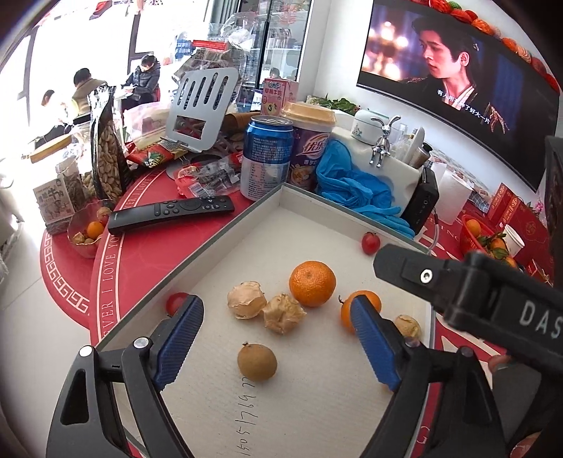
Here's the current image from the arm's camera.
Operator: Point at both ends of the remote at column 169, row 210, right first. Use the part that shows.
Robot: column 233, row 200 and column 106, row 223
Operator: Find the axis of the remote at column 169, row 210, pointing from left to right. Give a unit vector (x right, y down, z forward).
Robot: [0.86, -0.16, 0.48]
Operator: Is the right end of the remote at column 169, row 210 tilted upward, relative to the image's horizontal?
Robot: Yes
